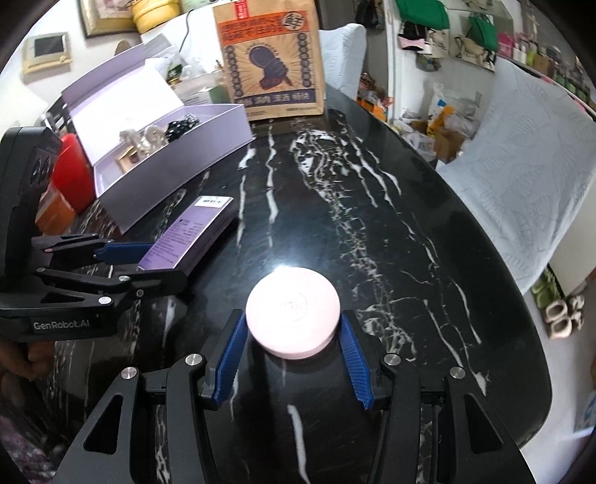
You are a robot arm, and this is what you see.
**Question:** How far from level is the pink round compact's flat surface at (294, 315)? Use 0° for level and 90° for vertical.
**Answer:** 3 deg

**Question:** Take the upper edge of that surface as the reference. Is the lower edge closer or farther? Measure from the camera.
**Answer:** closer

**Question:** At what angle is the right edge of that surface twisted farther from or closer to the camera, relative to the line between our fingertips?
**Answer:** closer to the camera by 6 deg

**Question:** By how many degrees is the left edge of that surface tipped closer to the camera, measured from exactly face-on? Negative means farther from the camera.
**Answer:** -6

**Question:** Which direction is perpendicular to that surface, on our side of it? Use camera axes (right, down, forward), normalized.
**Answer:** (-0.08, -0.61, -0.78)

